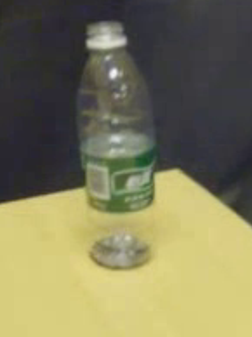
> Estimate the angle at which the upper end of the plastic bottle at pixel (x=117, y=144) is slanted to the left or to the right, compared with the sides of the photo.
3° to the left
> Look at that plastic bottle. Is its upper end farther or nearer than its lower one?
Nearer
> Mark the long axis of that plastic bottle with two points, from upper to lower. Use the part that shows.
(x=105, y=21) and (x=119, y=268)
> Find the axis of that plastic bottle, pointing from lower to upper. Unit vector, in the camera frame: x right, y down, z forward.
[-0.02, -0.97, -0.25]
